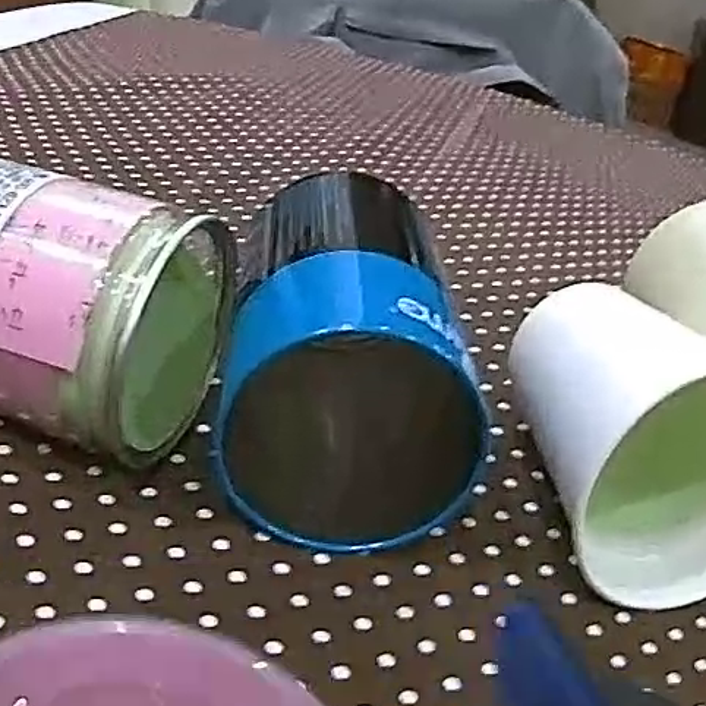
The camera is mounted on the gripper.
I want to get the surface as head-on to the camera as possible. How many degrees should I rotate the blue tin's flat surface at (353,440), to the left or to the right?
turn it left by 4°
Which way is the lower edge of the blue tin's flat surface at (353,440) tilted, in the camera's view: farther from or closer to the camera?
farther
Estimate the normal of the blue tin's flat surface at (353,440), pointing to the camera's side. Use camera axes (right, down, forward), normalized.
[0.06, 0.51, -0.86]
